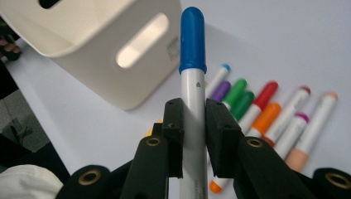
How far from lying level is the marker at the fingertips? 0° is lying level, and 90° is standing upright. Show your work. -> Ends: upper [192, 7]; lower [196, 198]
Axis, lower to upper (right, down, forward): (0.01, -0.97, 0.26)
Up: (-0.24, -0.45, -0.86)
Result: 12°.
